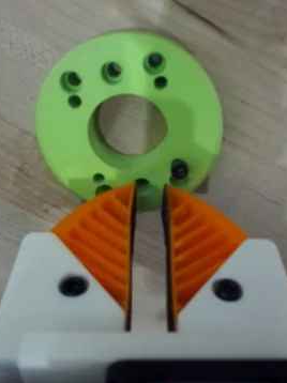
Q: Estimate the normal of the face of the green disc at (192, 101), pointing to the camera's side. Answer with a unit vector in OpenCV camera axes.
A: x=-0.02, y=0.41, z=-0.91
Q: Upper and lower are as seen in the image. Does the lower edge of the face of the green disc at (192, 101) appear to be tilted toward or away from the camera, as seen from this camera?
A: Away from the camera.
